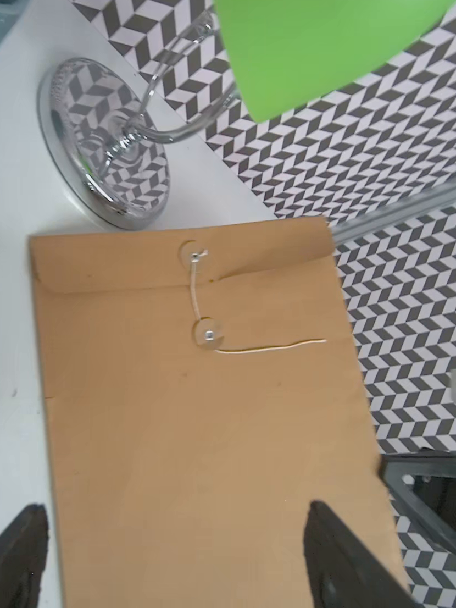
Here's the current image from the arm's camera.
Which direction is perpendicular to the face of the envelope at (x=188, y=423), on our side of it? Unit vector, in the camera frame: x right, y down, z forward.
x=0.32, y=-0.16, z=-0.93

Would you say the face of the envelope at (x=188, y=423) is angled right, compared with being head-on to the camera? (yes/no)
yes

